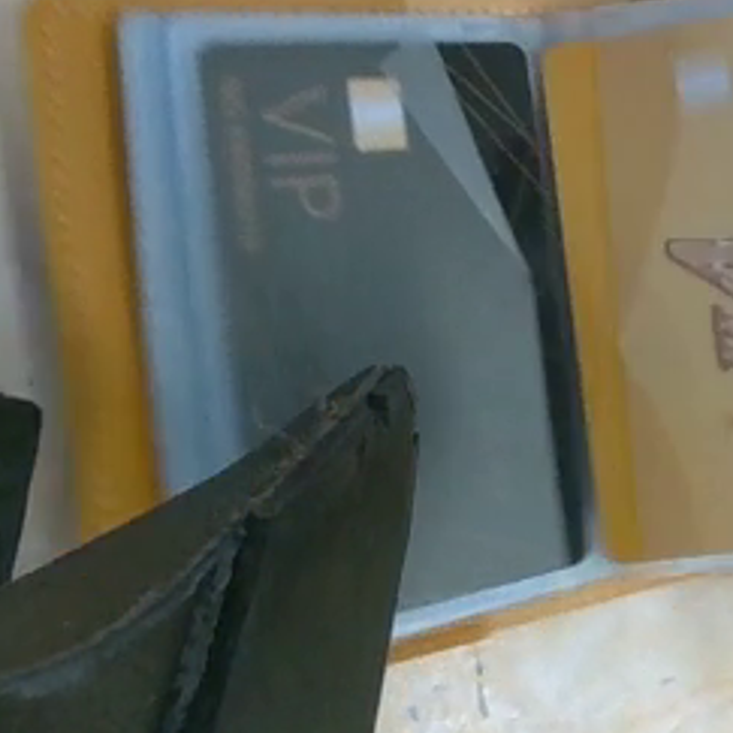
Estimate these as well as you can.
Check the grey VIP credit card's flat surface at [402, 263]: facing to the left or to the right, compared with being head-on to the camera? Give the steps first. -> Normal (right, down, forward): (0.28, 0.01, -0.96)
Result: right
